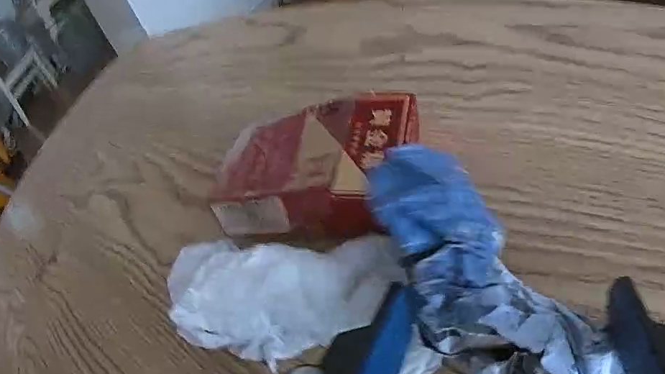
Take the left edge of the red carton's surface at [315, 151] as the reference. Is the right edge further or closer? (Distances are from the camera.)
closer
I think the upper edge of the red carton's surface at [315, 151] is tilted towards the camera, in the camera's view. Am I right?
no
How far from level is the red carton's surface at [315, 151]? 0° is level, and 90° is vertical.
3°
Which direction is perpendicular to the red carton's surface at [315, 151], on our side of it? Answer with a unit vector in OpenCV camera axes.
[-0.42, -0.63, -0.66]
